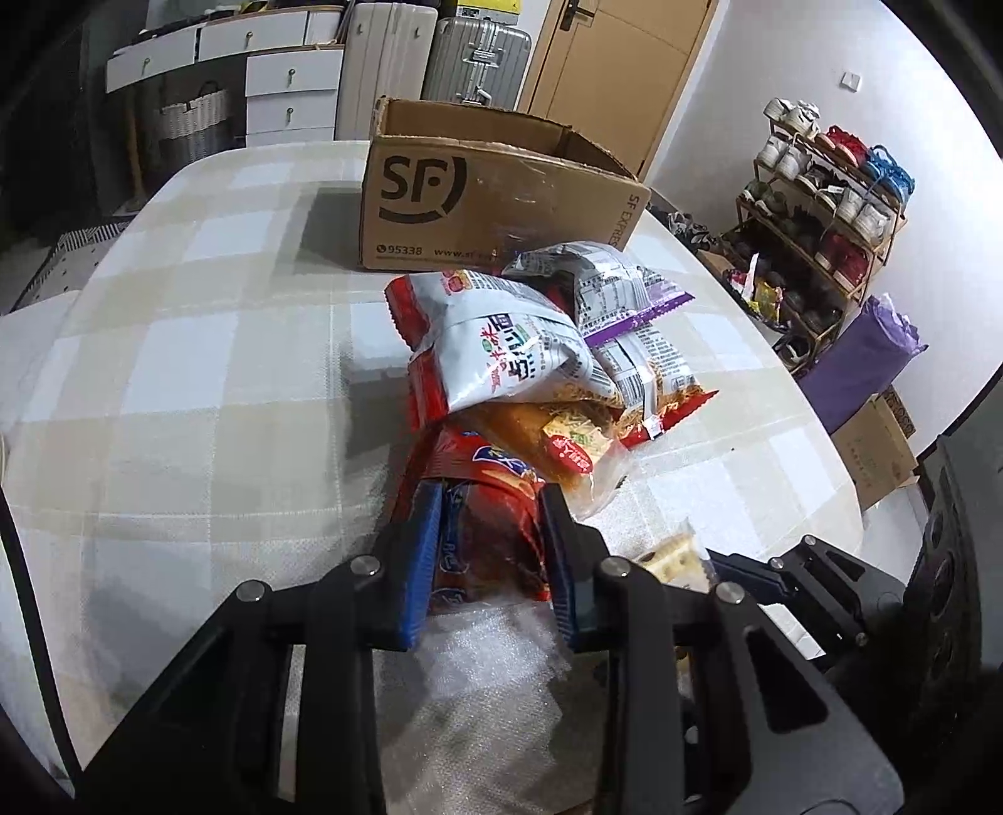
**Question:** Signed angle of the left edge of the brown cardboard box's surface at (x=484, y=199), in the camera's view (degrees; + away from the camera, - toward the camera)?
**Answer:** -10

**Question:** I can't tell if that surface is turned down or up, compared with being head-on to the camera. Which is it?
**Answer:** Down.

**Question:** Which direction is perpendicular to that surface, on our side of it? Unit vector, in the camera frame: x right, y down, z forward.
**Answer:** (0.19, 0.81, -0.55)

